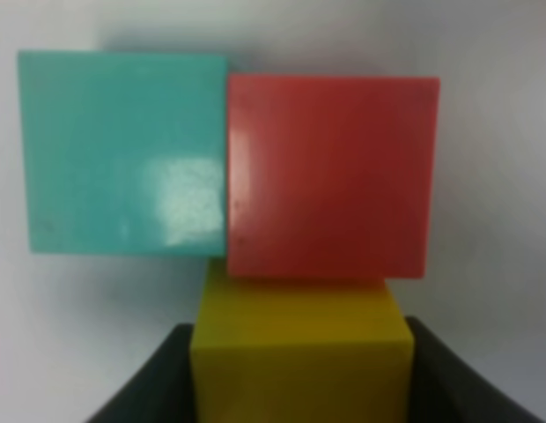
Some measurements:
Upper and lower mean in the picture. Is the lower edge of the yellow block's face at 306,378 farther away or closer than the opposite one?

Farther away

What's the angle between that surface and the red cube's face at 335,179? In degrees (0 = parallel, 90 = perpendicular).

7°

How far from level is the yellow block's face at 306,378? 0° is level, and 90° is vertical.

8°

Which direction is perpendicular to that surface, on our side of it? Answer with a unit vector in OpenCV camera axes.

(0.07, 0.26, -0.96)

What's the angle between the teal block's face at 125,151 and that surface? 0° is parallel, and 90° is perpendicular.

8°

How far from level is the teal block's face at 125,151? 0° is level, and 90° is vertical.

2°

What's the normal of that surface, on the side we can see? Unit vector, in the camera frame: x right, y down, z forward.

(-0.01, 0.15, -0.99)

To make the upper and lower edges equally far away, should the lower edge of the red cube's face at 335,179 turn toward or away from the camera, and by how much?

Turn it 6° toward the camera

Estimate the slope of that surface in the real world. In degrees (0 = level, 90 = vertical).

1°

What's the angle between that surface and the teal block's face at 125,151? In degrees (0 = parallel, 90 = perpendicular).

1°

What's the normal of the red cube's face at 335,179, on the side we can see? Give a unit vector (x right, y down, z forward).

(-0.01, 0.17, -0.99)

